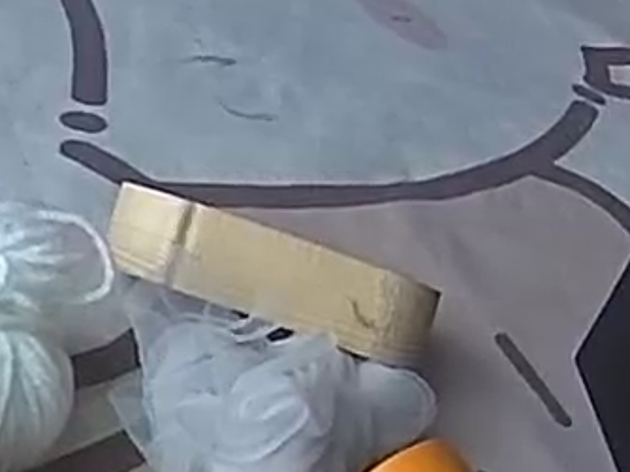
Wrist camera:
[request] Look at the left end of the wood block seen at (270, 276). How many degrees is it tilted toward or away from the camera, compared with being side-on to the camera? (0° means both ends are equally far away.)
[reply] Toward by 2°.
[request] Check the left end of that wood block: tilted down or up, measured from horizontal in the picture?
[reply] Up.
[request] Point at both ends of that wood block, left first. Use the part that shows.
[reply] (107, 220) and (431, 336)
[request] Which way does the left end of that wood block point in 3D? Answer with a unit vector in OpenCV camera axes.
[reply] [-0.95, -0.32, -0.06]
